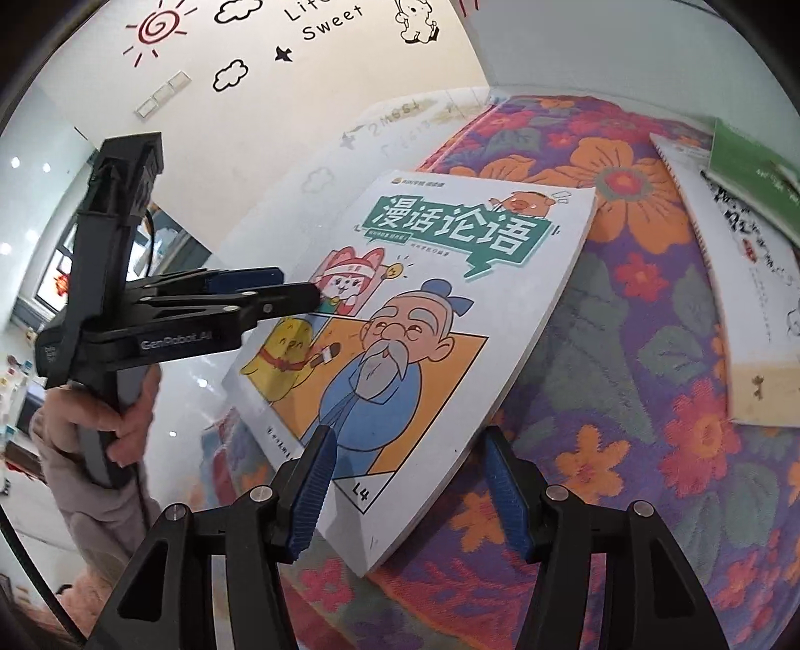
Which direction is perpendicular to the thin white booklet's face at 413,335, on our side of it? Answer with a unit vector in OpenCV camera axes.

[-0.45, -0.50, -0.74]

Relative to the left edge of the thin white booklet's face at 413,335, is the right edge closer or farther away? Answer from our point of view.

Closer.

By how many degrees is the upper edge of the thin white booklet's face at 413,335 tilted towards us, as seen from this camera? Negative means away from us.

-31

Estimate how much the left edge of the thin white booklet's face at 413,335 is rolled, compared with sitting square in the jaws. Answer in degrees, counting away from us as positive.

26

